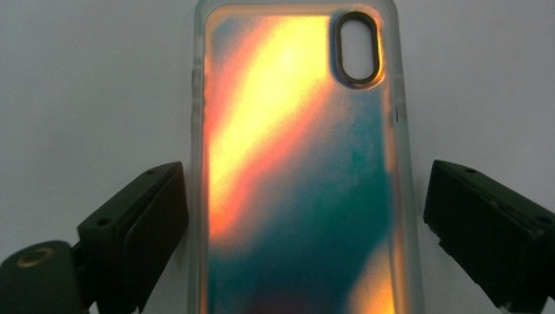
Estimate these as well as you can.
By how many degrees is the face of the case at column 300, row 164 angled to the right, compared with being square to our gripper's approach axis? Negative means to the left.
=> 3
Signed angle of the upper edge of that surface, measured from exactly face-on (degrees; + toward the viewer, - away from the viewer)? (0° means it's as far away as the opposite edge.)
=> -6
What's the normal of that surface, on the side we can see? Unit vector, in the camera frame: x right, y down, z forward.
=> x=0.05, y=-0.13, z=-0.99
